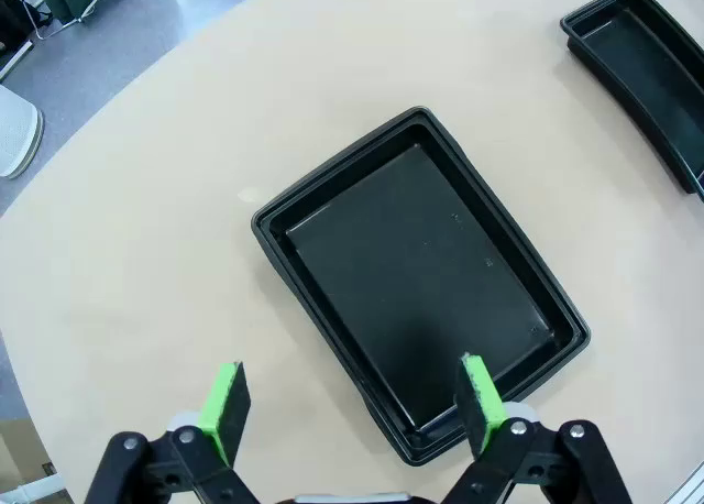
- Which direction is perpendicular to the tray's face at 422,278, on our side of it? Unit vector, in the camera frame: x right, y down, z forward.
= x=-0.12, y=-0.15, z=-0.98
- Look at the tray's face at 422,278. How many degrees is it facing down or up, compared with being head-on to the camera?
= 5 degrees up
